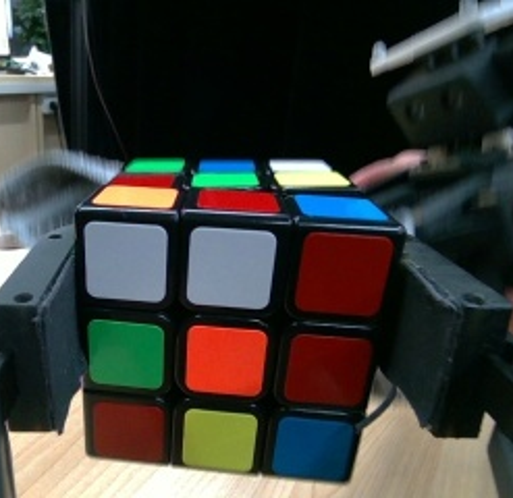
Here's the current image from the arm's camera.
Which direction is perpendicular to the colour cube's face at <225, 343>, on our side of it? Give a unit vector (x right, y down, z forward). [0.05, 0.29, -0.96]
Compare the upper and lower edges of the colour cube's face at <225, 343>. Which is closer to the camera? The upper edge
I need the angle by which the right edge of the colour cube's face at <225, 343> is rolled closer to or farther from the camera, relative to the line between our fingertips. Closer to the camera by 7 deg
